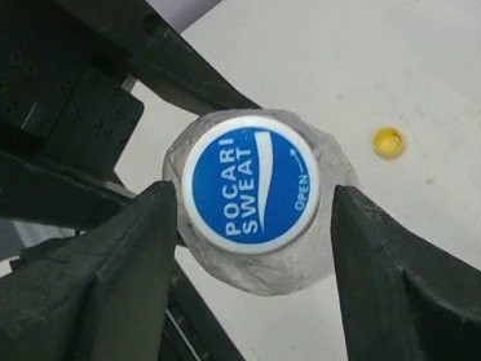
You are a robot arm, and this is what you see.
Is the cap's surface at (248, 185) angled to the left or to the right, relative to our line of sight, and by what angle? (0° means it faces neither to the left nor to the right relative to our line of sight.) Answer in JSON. {"direction": "left", "degrees": 6}
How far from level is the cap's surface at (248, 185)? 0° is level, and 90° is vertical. 24°
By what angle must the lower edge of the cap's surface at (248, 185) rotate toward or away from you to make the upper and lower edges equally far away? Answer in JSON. {"turn": "away", "degrees": 3}
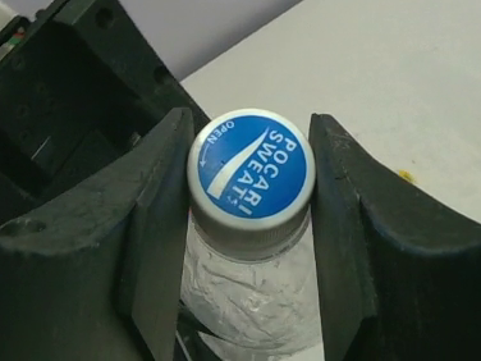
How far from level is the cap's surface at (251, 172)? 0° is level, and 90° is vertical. 17°
